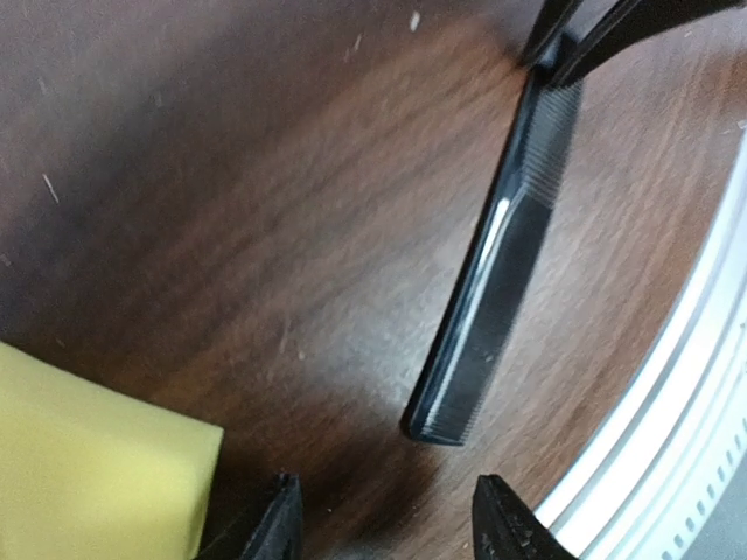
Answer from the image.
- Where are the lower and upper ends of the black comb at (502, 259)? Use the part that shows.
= (429, 445) and (558, 67)
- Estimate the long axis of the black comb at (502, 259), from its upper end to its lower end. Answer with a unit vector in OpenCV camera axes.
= [-0.38, 0.92, -0.12]
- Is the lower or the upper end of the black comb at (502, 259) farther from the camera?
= upper
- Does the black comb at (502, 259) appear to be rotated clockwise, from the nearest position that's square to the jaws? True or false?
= true
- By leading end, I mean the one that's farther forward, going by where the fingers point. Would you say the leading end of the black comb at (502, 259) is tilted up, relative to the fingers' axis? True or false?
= true
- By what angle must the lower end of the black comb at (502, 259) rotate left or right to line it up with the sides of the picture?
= turn it right by 19 degrees
